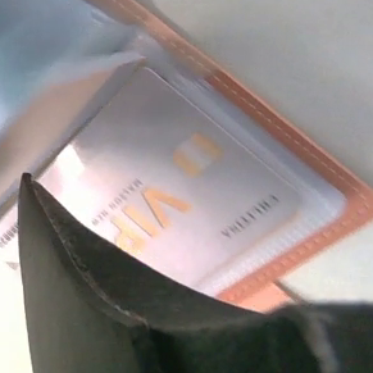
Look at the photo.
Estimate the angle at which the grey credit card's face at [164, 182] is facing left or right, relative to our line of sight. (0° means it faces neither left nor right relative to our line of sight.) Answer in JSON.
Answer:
{"direction": "left", "degrees": 2}
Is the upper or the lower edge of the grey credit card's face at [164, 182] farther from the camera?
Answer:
Lower
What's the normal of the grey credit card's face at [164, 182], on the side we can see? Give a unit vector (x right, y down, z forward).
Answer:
[0.00, 0.41, -0.91]
